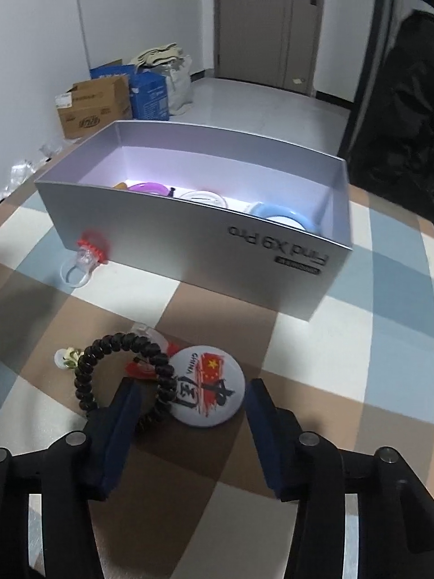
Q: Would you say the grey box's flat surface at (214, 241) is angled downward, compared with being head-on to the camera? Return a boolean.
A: true
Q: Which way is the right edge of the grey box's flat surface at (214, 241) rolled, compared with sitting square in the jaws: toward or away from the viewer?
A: toward
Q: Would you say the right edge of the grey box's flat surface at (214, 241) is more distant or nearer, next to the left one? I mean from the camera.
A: nearer
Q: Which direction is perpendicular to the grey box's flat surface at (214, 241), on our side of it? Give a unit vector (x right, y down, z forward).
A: [-0.32, 0.76, -0.56]
